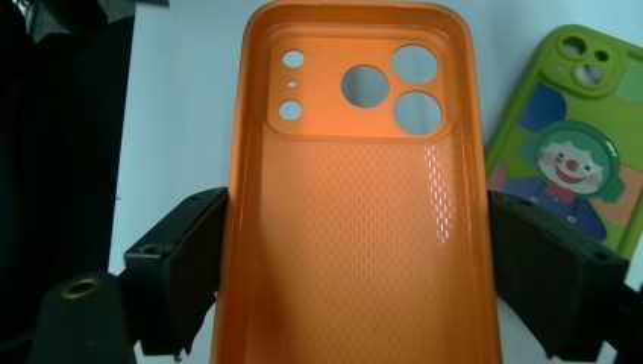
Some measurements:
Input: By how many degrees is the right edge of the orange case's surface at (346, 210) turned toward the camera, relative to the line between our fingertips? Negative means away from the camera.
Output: 1
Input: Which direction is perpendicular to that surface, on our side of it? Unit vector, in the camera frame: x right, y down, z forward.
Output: [-0.01, -0.22, -0.98]
